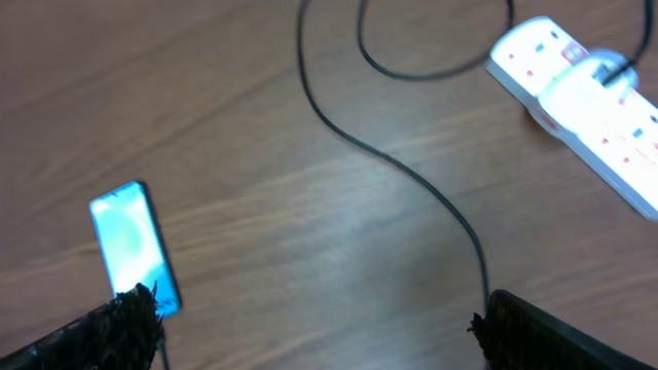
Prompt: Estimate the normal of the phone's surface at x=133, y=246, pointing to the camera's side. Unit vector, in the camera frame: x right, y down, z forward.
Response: x=-0.19, y=-0.10, z=-0.98

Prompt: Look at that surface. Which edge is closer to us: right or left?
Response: The right edge.

